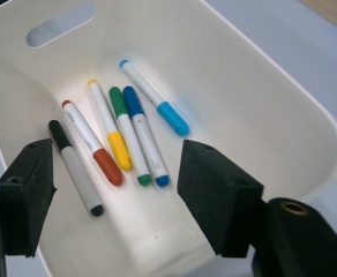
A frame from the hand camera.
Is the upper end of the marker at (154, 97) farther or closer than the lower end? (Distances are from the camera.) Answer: Farther.
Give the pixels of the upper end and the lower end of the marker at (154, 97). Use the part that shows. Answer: (122, 61) and (186, 134)
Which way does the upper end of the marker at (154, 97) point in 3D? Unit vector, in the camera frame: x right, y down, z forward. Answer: (-0.59, -0.74, 0.32)
